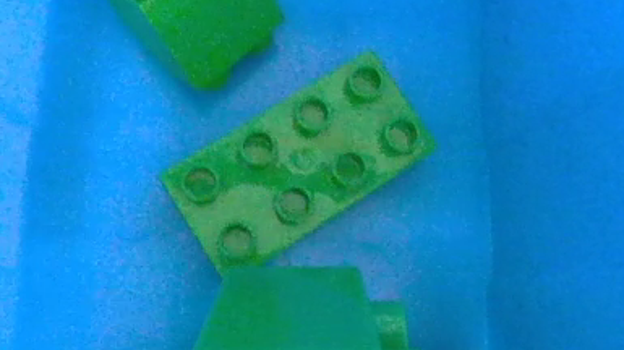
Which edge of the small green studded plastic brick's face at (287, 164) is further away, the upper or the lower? Upper.
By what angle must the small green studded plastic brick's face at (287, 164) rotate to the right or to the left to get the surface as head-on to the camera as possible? Turn it left by 5 degrees.
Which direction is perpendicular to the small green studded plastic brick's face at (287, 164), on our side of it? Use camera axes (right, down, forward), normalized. x=0.13, y=-0.17, z=-0.98
